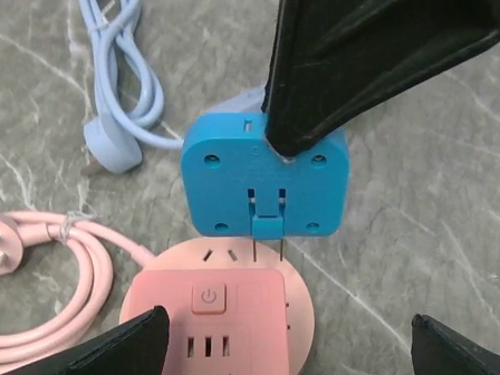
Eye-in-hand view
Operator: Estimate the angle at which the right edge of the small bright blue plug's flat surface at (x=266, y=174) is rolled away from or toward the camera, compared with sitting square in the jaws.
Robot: away by 5 deg
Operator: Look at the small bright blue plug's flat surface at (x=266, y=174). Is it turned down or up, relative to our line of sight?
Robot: down
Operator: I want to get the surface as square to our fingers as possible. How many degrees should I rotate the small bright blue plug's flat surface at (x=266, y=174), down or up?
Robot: turn it up by 1 deg
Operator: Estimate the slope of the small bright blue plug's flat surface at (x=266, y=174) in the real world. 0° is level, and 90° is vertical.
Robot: 78 deg
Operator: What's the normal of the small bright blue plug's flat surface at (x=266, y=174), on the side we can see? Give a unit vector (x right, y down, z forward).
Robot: x=-0.01, y=0.65, z=-0.76
